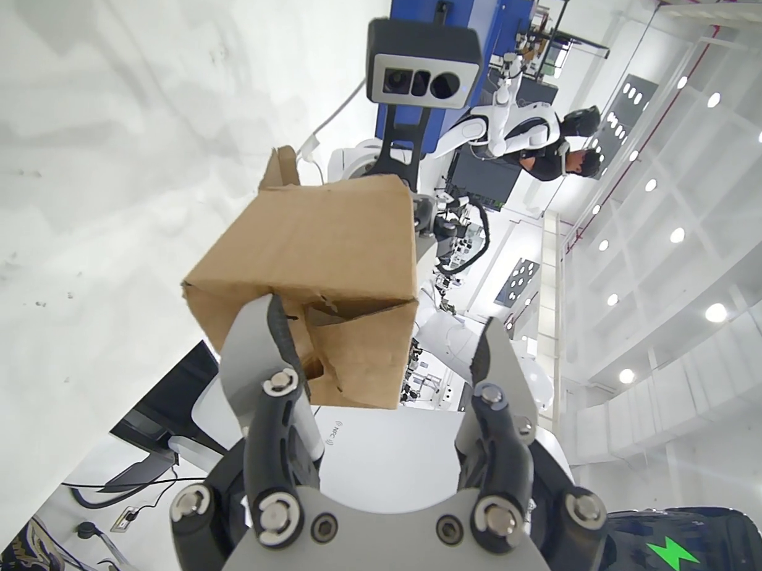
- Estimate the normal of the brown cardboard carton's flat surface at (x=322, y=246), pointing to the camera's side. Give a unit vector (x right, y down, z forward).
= (-0.04, -0.74, -0.67)
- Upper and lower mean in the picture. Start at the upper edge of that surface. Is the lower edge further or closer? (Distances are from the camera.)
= Closer.
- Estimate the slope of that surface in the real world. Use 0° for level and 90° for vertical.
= 80°.
